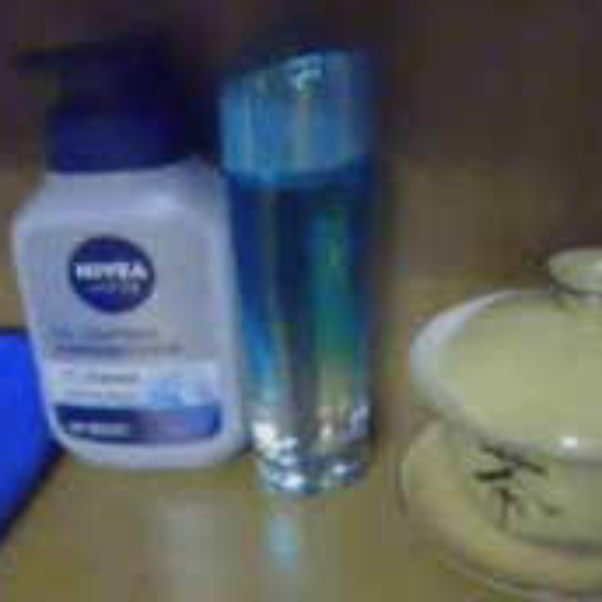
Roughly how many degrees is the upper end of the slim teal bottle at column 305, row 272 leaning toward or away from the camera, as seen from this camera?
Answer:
toward the camera by 29 degrees
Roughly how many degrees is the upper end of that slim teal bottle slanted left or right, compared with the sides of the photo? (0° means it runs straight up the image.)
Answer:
left by 3 degrees
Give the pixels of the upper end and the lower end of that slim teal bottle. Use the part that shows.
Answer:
column 297, row 52 and column 320, row 493
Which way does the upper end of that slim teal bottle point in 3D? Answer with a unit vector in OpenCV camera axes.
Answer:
x=-0.05, y=-0.87, z=-0.49
